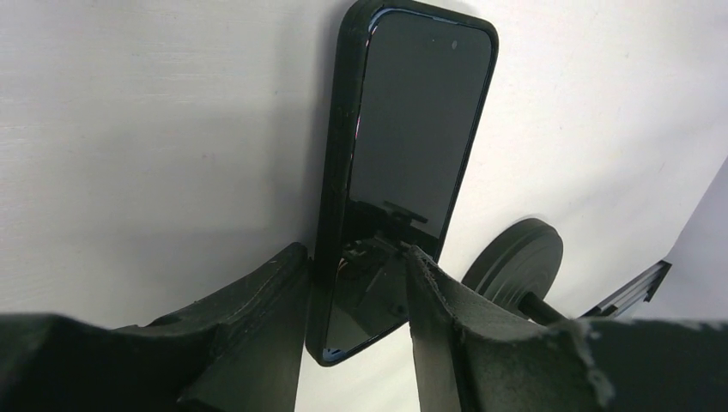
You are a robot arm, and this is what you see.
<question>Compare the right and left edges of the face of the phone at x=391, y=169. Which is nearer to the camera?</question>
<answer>left</answer>
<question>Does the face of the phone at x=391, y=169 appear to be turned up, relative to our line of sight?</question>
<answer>no</answer>
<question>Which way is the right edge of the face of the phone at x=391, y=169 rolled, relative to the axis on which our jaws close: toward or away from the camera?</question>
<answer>away</answer>
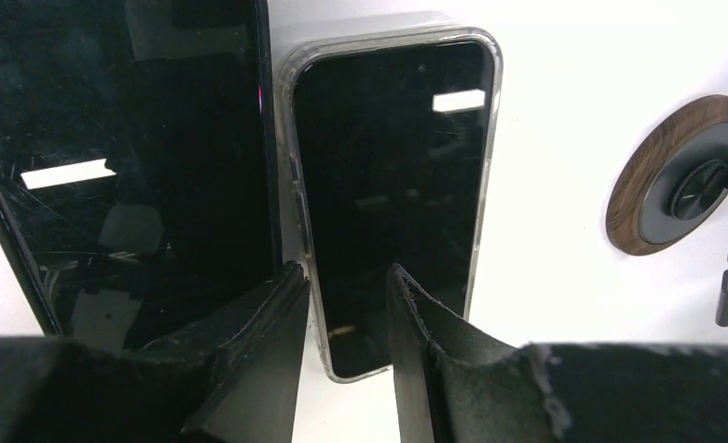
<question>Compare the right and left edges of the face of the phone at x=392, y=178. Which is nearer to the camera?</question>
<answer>left</answer>
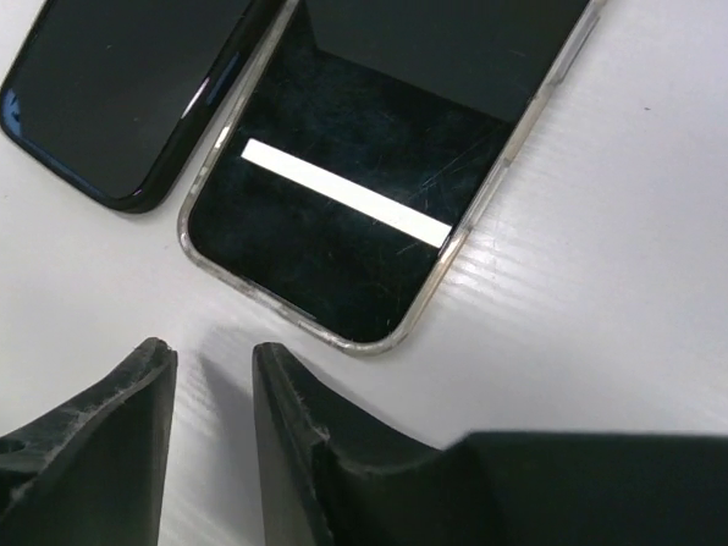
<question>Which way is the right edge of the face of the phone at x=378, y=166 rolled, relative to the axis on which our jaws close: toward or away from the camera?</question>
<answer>toward</answer>
